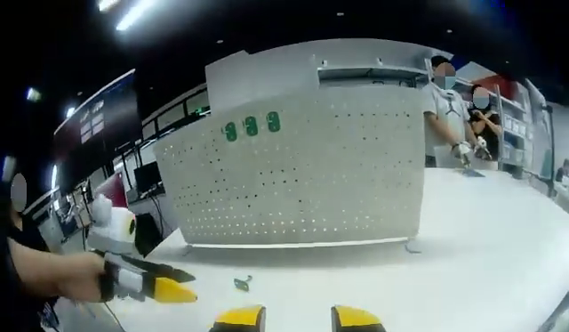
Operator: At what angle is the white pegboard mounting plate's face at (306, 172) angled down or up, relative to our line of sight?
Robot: Down by 14°
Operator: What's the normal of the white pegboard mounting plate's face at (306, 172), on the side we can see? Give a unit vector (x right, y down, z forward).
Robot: (-0.22, 0.21, -0.95)
